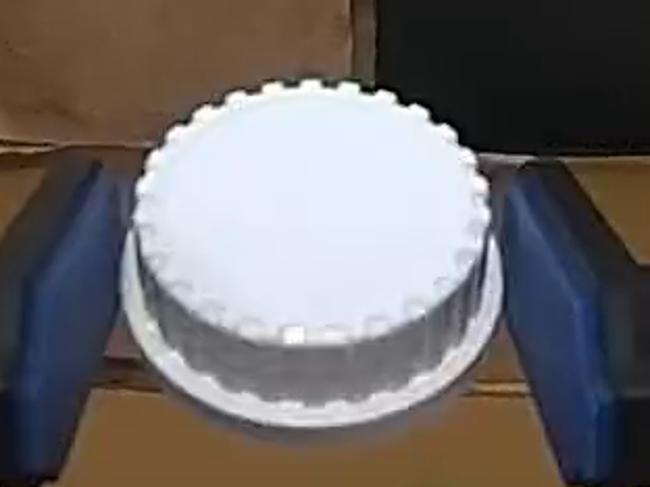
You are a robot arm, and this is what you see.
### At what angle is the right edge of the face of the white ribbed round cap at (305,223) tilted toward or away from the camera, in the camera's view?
toward by 1°

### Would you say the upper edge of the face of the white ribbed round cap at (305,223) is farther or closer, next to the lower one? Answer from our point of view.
farther

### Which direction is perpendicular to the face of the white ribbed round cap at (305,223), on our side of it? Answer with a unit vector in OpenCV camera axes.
x=0.00, y=-0.64, z=-0.77

